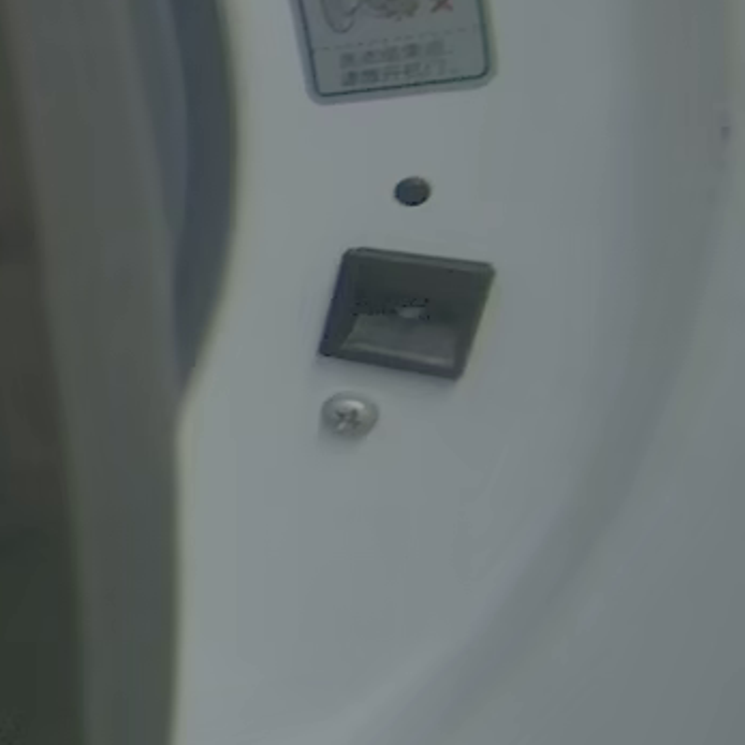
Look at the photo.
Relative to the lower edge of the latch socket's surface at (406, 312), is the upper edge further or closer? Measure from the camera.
closer
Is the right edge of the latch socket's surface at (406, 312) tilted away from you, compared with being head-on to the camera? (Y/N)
N
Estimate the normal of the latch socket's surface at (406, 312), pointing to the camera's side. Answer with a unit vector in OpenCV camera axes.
x=-0.18, y=0.36, z=-0.92
